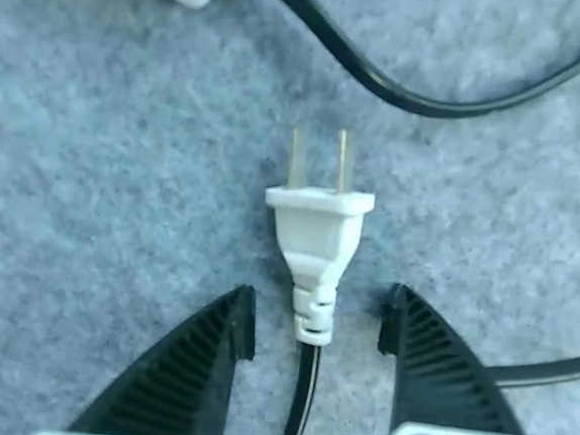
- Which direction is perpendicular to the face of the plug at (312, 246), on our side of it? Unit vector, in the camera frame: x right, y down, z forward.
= x=-0.19, y=0.19, z=-0.96
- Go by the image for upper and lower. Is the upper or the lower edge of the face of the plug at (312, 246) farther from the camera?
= lower
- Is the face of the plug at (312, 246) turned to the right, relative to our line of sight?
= no
